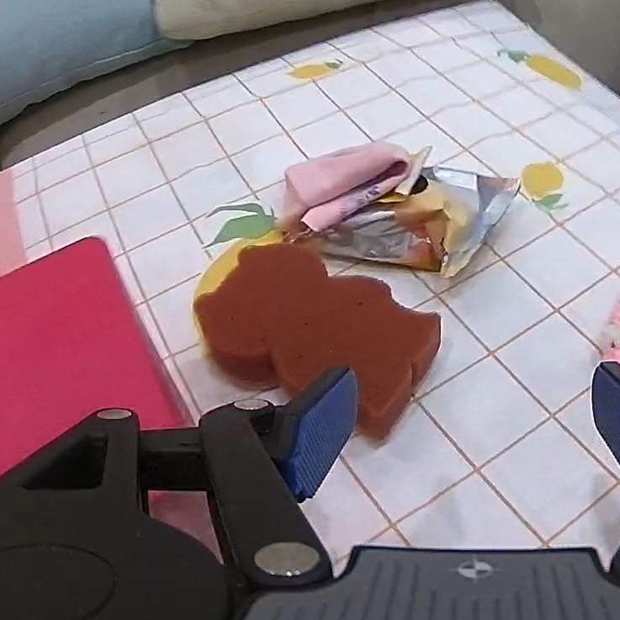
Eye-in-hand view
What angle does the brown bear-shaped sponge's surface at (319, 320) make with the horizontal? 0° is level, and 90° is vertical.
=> 2 degrees
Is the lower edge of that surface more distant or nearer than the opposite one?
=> nearer
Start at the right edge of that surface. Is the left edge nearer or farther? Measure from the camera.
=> farther
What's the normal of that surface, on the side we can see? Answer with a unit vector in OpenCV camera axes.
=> (-0.14, -0.59, -0.80)
